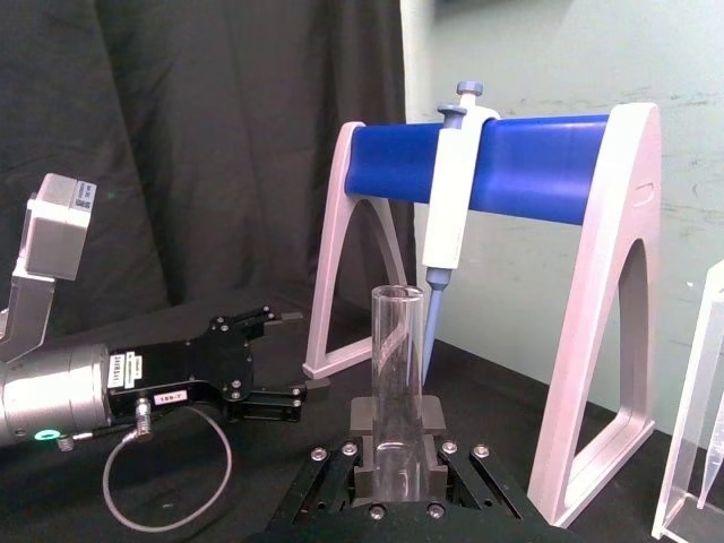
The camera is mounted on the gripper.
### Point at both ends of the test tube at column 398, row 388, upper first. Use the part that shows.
column 396, row 285 and column 401, row 501

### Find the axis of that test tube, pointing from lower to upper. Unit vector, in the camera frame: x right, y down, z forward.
[-0.03, -0.99, -0.14]

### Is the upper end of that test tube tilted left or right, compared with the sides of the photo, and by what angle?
1° left

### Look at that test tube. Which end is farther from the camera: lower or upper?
the lower end

